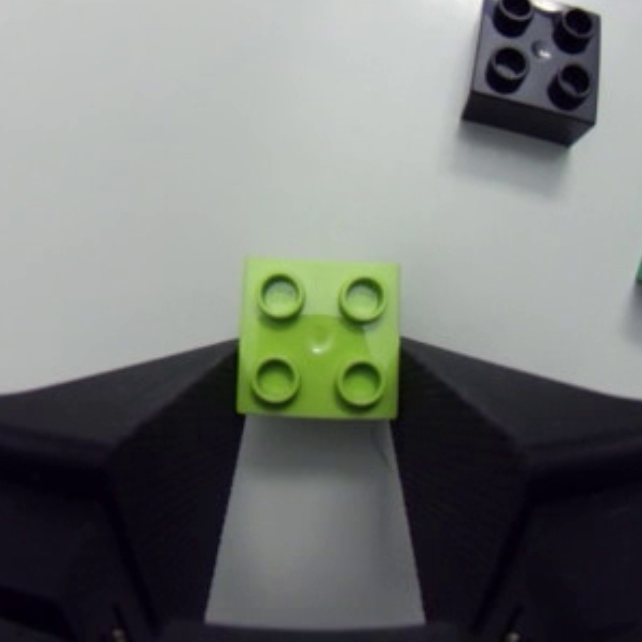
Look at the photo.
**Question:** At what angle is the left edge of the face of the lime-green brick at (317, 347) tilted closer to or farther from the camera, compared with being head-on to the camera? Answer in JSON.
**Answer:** {"direction": "none", "degrees": 0}

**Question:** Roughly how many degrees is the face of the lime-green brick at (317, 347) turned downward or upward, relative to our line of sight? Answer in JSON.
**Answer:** {"direction": "up", "degrees": 5}

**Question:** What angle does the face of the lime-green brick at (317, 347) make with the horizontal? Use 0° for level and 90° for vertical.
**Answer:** 15°

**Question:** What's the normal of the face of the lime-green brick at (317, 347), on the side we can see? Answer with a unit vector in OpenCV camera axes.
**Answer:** (0.00, -0.14, -0.99)

